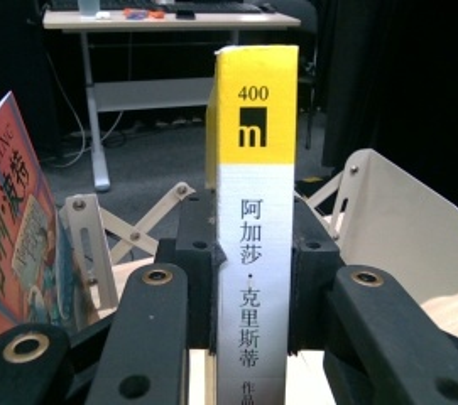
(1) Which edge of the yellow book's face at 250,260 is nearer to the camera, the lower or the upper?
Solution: upper
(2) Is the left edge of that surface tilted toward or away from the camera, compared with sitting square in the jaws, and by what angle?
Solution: 1 degree toward
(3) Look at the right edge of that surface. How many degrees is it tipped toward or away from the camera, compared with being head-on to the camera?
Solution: 7 degrees away
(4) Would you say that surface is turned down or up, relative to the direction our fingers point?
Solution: up
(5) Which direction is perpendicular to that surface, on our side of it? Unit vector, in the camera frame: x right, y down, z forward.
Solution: [0.06, 0.14, -0.99]
